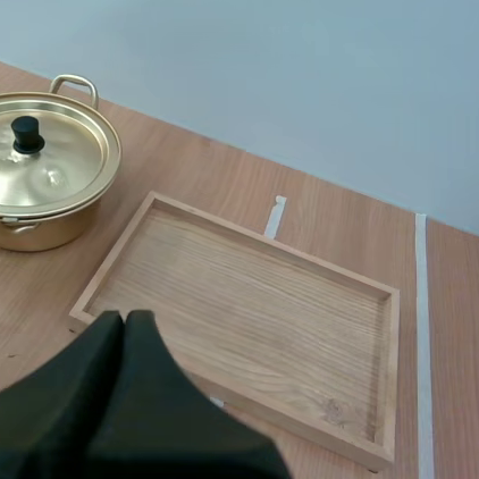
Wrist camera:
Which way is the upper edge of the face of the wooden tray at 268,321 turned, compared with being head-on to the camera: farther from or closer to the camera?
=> Farther
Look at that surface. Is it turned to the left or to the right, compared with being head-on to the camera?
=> Right
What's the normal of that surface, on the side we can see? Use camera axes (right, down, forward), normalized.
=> x=0.25, y=-0.62, z=-0.75
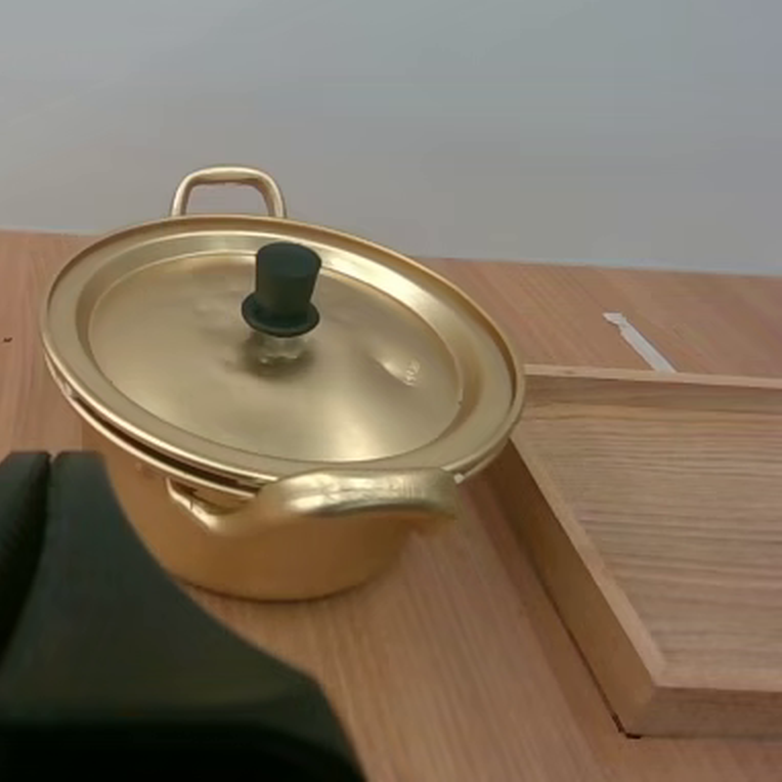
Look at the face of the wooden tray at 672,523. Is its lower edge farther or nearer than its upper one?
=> Nearer
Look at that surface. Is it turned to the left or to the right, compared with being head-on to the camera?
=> Right
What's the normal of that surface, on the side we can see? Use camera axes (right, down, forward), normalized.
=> x=0.24, y=-0.79, z=-0.57
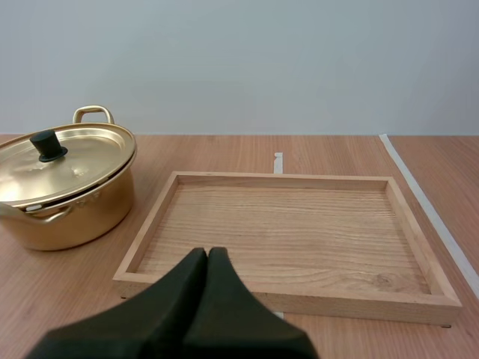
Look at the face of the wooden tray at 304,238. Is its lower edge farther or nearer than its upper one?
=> Nearer
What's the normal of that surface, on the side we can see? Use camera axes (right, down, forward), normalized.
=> x=-0.06, y=-0.81, z=-0.58
